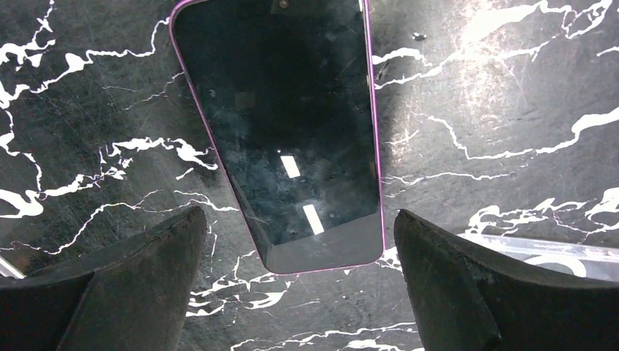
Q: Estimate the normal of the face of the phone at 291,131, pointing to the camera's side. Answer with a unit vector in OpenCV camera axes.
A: (0.02, 0.55, -0.84)
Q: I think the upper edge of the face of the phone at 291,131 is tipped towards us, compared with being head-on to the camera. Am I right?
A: yes
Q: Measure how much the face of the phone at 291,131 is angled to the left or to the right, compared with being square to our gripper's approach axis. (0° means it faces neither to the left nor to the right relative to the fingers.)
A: 0°
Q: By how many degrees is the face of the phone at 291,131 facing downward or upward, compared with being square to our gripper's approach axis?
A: upward by 16°
